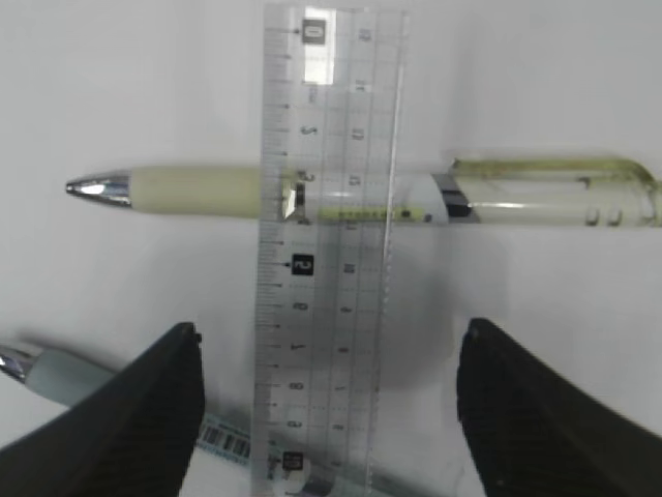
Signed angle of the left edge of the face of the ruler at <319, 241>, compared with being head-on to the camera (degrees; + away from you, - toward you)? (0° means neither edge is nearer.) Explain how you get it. Normal (right, down, forward): x=0.03, y=0.22, z=-0.97
Result: 0
